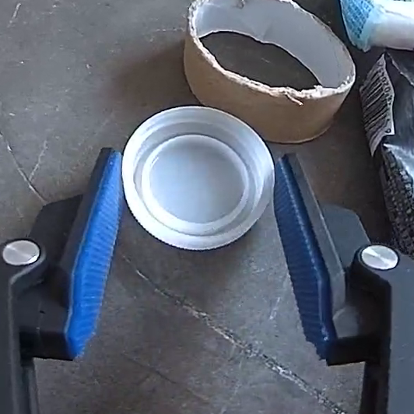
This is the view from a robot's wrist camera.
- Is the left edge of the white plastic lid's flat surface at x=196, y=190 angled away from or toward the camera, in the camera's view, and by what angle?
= Toward the camera by 5°.
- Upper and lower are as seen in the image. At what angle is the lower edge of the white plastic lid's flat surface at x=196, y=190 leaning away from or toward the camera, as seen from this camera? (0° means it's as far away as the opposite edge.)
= Toward the camera by 16°.
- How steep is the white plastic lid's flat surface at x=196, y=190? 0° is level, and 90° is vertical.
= 10°.
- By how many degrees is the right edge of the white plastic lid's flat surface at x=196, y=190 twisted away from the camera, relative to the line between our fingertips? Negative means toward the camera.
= 4
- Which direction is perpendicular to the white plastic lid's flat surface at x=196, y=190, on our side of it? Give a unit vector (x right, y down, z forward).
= (0.10, -0.23, -0.97)
